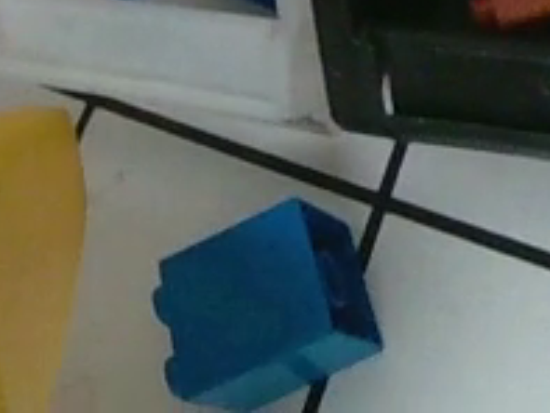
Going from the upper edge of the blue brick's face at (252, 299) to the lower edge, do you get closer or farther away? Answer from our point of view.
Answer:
Closer
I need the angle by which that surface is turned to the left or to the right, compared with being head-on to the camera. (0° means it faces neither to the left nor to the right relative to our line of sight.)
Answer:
27 degrees to the left
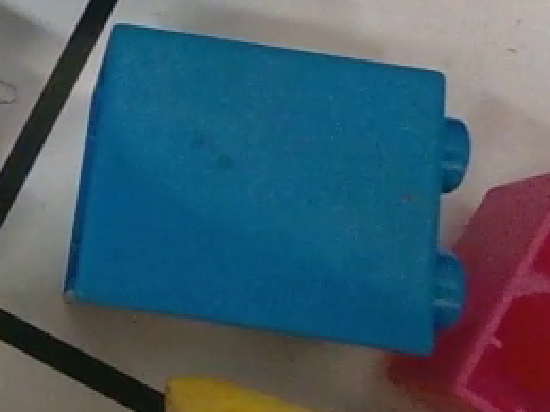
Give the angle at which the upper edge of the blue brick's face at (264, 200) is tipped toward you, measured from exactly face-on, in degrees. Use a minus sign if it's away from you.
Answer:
-8
